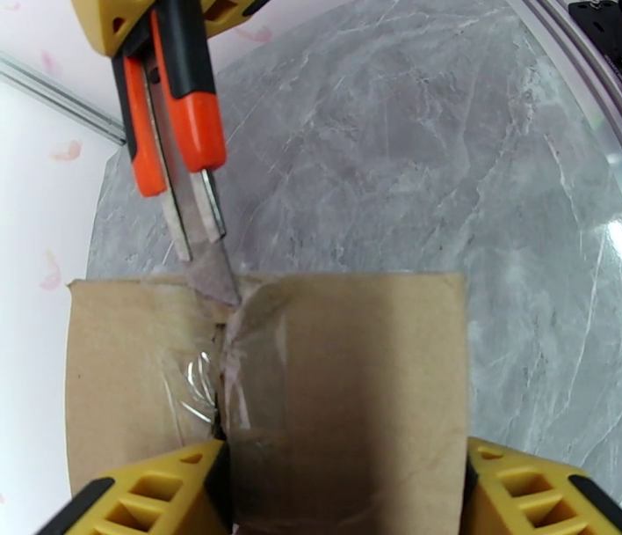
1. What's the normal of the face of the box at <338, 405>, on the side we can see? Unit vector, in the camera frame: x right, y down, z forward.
[-0.28, -0.24, -0.93]
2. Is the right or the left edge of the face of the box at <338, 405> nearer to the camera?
right
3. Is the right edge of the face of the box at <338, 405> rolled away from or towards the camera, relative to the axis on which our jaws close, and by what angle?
12° towards
